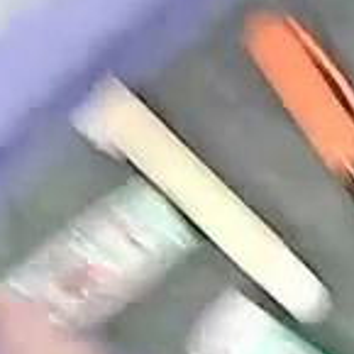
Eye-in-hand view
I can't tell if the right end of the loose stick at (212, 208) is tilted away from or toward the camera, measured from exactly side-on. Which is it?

toward

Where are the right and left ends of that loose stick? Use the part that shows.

(324, 315) and (90, 93)

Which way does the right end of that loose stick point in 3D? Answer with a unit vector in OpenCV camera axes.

[0.69, 0.70, -0.19]

